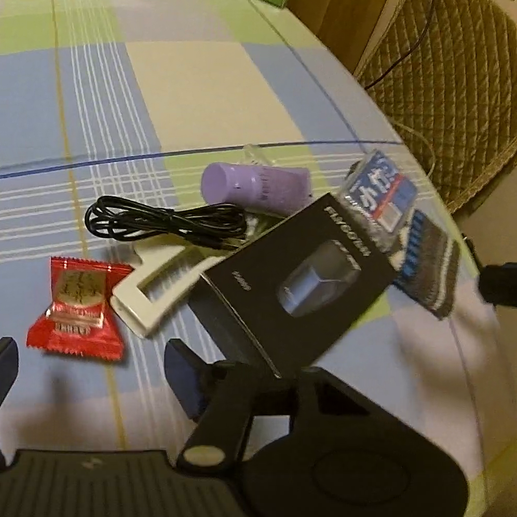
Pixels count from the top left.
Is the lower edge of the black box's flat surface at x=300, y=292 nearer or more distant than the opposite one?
nearer
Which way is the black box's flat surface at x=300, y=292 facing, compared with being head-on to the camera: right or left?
right
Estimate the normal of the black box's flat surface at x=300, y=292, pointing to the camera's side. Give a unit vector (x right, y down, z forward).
(0.35, -0.50, -0.79)
